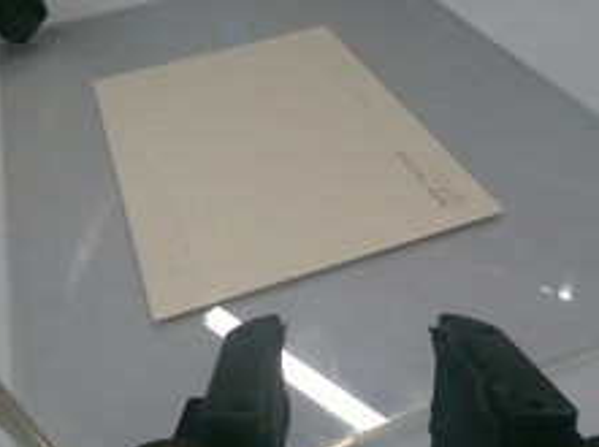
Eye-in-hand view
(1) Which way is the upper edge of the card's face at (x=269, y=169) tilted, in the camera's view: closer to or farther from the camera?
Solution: farther
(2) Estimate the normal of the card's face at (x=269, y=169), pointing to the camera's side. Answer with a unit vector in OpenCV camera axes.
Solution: [-0.08, -0.76, -0.65]
